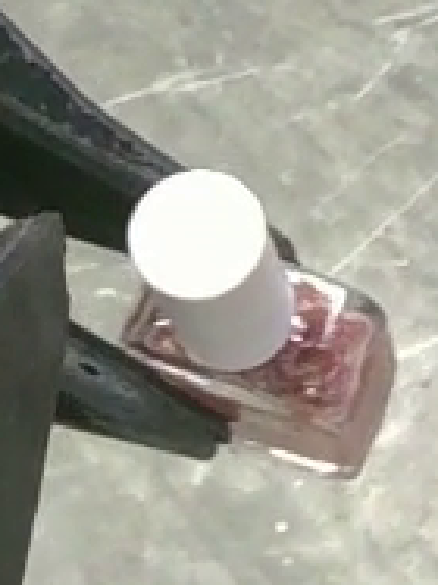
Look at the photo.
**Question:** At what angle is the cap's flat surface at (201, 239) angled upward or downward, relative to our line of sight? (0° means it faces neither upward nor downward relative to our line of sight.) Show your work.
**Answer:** Normal (right, down, forward): (-0.14, -0.17, -0.98)
Result: 12 degrees up

